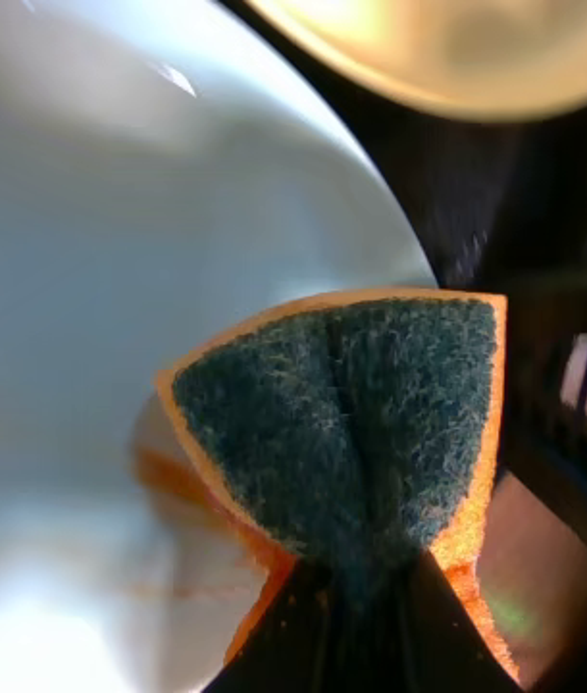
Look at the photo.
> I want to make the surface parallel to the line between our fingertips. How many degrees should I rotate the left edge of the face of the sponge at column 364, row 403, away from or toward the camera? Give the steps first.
Normal (right, down, forward): (0.00, -0.14, -0.99)
Line between the fingertips: (0.99, 0.01, -0.11)
Result: Turn it away from the camera by 6 degrees.
